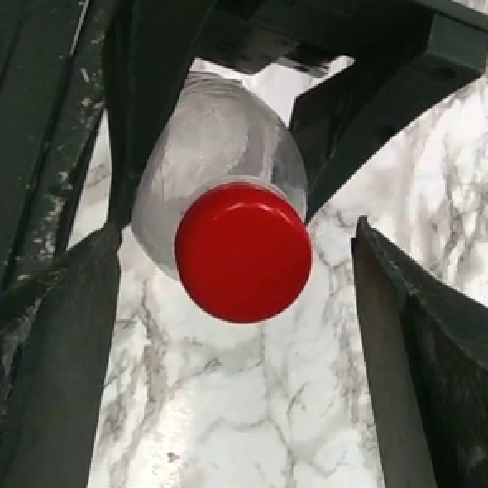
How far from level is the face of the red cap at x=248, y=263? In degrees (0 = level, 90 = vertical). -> 26°
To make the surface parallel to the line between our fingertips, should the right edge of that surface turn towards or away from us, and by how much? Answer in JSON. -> {"turn": "towards", "degrees": 6}
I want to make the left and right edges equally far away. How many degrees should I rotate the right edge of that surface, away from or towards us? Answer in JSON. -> {"turn": "towards", "degrees": 5}
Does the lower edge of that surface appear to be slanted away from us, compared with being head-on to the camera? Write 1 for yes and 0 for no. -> 1
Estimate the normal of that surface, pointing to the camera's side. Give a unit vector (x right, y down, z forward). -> (0.08, 0.36, -0.93)
